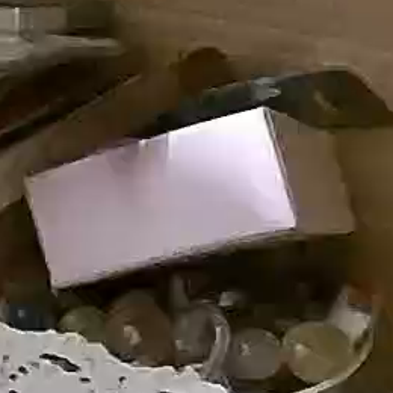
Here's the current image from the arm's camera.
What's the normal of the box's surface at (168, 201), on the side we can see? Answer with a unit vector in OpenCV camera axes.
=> [-0.33, 0.09, -0.94]
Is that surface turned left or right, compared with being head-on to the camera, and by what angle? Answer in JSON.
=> {"direction": "left", "degrees": 21}
